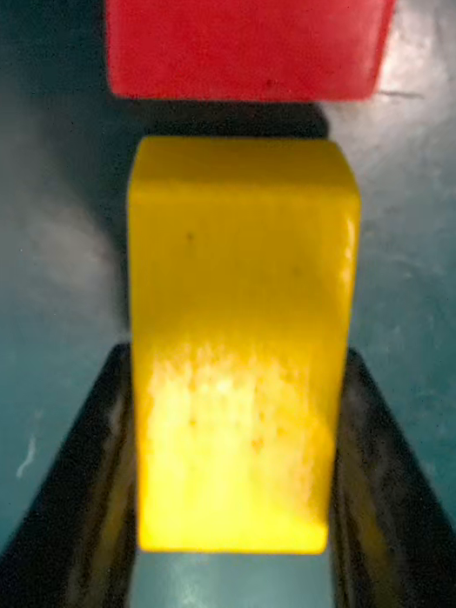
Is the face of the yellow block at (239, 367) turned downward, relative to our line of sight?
yes
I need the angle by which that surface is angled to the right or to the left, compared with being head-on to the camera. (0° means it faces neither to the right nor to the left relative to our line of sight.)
7° right
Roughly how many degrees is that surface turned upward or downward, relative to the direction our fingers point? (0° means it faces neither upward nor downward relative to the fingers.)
11° up
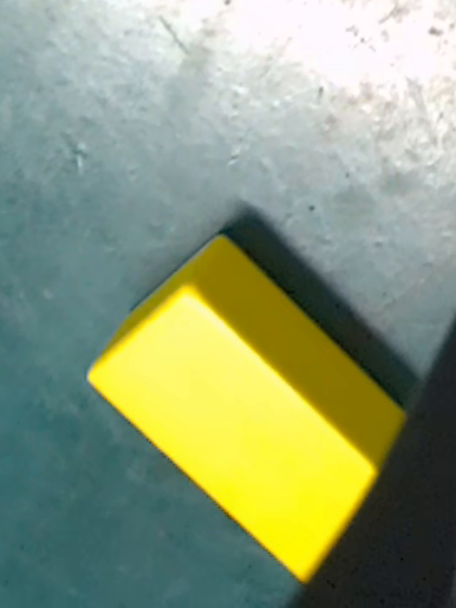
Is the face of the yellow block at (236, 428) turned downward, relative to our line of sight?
yes
